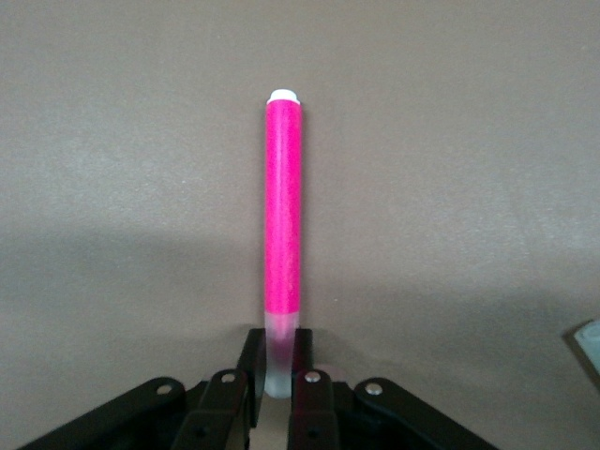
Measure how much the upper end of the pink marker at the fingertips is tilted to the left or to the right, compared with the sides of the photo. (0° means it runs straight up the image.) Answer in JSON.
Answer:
{"direction": "right", "degrees": 1}
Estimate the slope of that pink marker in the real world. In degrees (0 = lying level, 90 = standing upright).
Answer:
3 degrees
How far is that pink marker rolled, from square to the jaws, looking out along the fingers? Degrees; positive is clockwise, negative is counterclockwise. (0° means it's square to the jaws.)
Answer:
2
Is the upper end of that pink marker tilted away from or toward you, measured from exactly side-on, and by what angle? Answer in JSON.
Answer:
{"direction": "toward", "degrees": 4}
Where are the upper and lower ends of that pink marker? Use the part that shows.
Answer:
283,89 and 280,397
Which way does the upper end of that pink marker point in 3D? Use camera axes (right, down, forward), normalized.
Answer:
x=0.01, y=-1.00, z=-0.01
